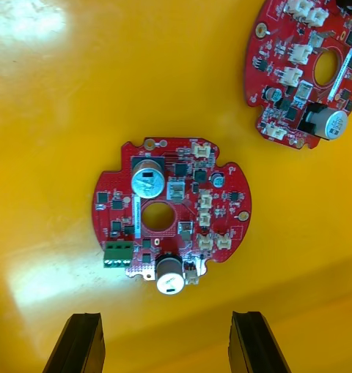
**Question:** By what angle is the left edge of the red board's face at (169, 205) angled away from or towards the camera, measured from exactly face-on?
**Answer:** Towards by 5°.

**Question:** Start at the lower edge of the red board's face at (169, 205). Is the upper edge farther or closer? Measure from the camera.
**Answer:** Closer.

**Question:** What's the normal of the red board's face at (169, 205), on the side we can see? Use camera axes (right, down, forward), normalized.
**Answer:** [0.09, 0.38, -0.92]

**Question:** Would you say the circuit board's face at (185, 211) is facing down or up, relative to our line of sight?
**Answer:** Down.

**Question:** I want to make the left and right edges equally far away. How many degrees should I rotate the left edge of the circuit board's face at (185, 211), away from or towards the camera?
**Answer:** Turn it away from the camera by 8°.

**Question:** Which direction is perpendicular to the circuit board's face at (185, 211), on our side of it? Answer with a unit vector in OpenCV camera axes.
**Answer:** [0.09, 0.38, -0.92]

